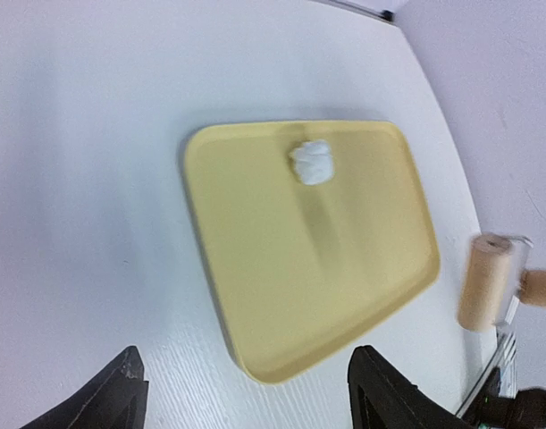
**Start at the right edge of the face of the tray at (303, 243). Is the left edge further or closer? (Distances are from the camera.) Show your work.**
Normal (right, down, forward): (0.50, -0.20, -0.84)
Result: Closer

